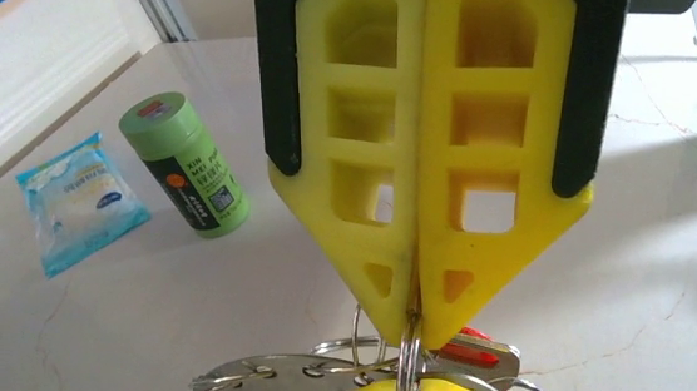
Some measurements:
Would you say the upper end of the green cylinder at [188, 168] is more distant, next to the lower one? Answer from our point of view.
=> No
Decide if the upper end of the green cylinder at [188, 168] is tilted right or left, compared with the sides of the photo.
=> Left
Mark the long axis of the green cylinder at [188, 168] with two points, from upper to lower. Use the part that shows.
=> [142, 101] and [230, 231]
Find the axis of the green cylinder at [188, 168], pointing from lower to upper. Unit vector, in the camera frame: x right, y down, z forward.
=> (-0.30, -0.73, -0.61)
